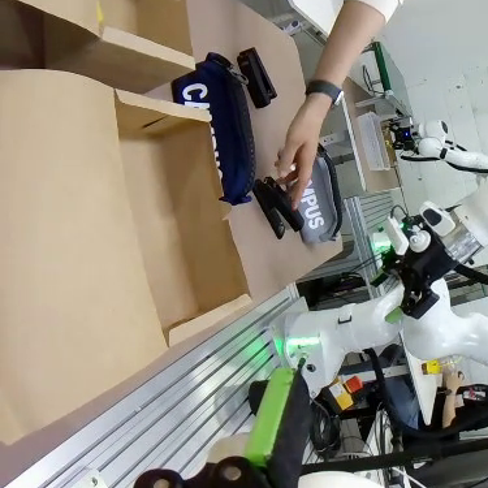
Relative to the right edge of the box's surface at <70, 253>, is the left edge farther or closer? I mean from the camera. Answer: Closer.
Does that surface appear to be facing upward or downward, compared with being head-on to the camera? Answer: Up.
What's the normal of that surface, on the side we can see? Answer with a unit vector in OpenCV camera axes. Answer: (0.86, -0.23, -0.45)
